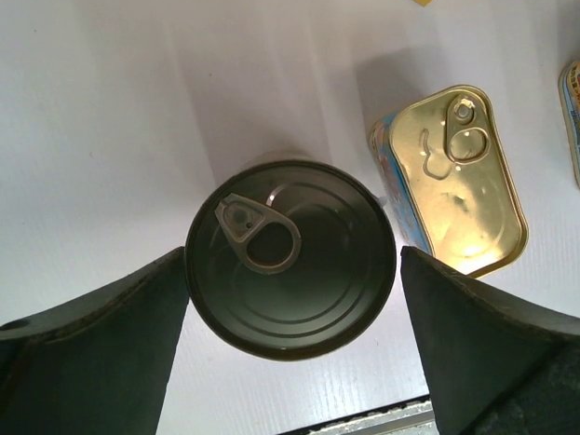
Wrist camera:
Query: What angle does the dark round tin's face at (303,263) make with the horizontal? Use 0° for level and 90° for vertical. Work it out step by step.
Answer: Normal (right, down, forward): [0.01, 0.20, -0.98]
Up: [0.05, 0.21, -0.98]
Result: 2°
